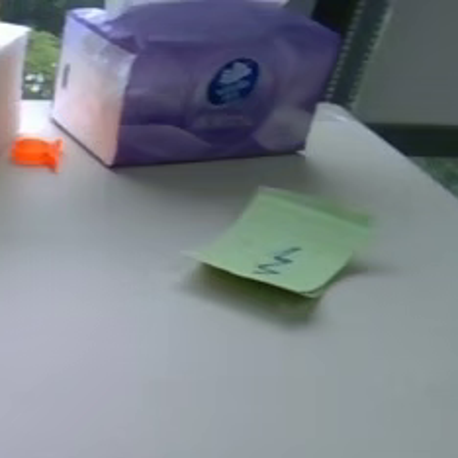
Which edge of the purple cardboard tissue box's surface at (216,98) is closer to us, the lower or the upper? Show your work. Normal (right, down, forward): x=0.56, y=0.46, z=-0.69
Result: The upper edge.
